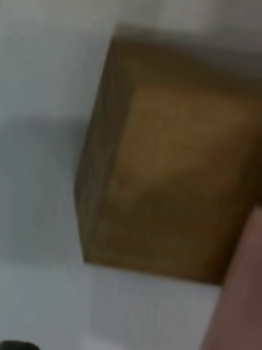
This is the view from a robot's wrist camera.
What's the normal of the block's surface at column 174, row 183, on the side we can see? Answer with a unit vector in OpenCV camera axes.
x=0.10, y=0.36, z=-0.93
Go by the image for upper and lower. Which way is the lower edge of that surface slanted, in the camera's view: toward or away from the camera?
Away from the camera
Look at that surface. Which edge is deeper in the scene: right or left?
The right edge
